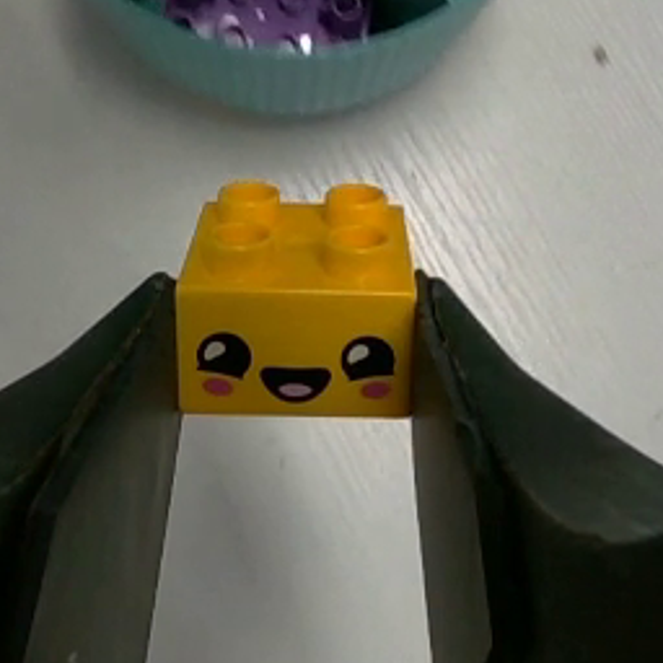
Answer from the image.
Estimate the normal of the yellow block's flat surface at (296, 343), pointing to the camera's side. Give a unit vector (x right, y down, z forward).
(0.02, 0.49, -0.87)
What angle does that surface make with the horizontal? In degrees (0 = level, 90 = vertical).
31°
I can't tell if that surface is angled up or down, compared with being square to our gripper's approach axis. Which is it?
Up
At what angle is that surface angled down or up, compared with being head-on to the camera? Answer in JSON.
{"direction": "down", "degrees": 30}
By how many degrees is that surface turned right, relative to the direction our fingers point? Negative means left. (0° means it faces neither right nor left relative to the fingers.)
2
